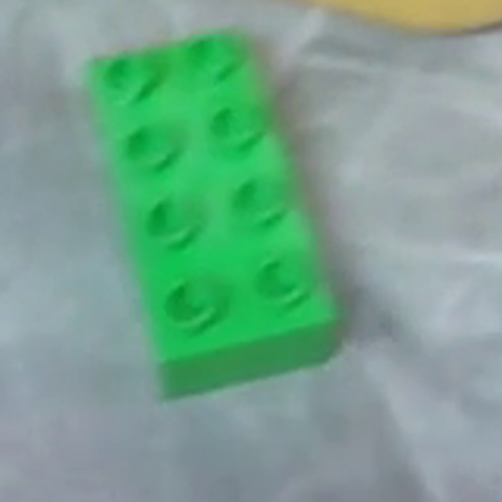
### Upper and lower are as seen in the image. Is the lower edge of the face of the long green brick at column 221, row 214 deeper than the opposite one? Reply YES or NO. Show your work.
Normal (right, down, forward): [-0.03, -0.44, -0.90]
Result: NO

